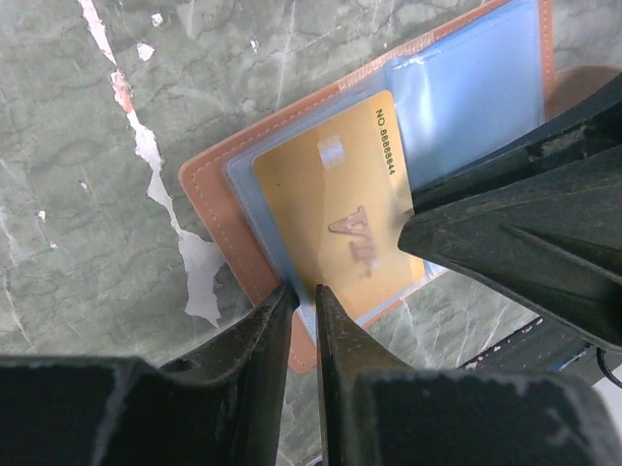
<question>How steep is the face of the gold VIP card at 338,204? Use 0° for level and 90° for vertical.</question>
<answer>5 deg</answer>
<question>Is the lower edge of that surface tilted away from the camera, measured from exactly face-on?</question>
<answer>yes</answer>
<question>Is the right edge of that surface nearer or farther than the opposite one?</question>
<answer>farther</answer>
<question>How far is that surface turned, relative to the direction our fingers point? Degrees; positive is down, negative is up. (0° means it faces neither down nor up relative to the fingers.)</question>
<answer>-23</answer>
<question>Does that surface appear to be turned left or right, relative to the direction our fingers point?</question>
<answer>right</answer>
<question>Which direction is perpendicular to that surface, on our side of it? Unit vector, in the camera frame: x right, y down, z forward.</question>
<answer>[0.37, 0.39, -0.84]</answer>
